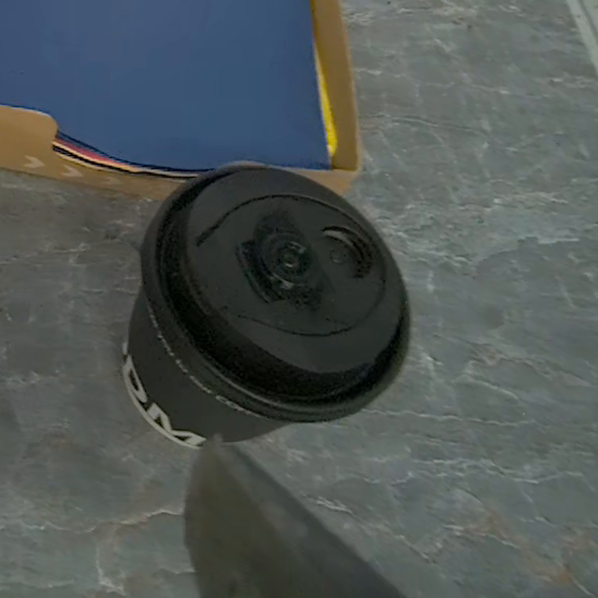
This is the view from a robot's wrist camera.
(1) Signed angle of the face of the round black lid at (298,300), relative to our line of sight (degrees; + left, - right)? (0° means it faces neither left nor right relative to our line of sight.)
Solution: -29
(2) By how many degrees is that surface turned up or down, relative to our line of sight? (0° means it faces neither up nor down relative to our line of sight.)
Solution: 27° up
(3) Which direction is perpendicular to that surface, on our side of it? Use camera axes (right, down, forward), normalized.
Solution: (0.44, -0.41, -0.80)
